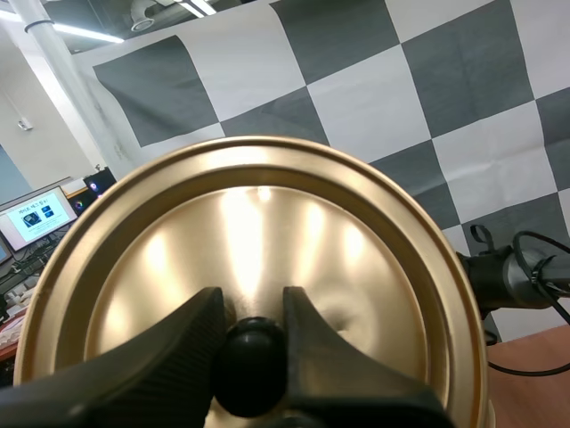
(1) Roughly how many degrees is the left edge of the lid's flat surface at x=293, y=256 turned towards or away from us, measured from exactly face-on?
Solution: Towards by 1 degree.
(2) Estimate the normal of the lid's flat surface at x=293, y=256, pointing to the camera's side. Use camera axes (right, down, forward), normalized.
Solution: (0.00, -0.18, -0.98)
